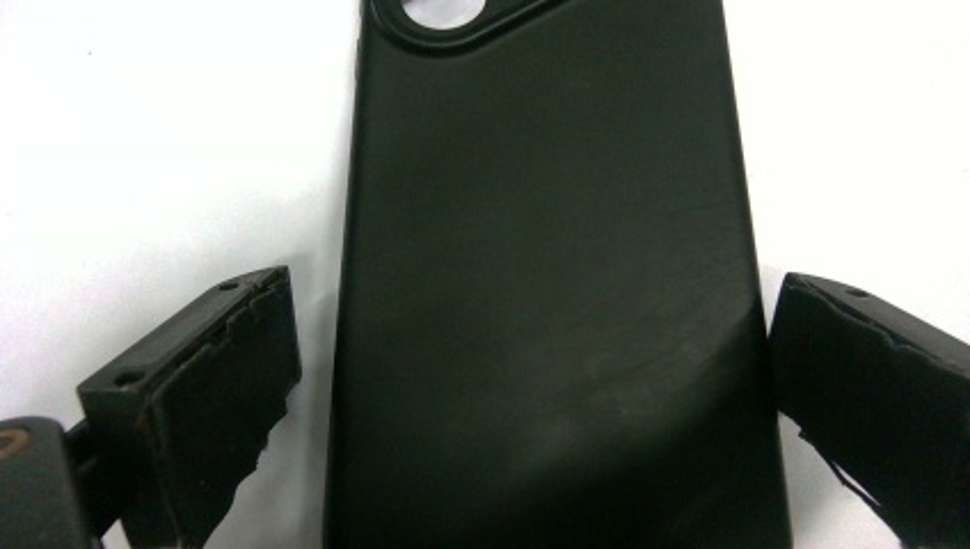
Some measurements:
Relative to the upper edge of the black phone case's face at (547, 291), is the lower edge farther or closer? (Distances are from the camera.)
closer
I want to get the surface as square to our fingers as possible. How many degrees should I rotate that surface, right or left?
turn it right by 4°
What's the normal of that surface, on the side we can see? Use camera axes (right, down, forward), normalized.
[-0.06, -0.19, -0.98]
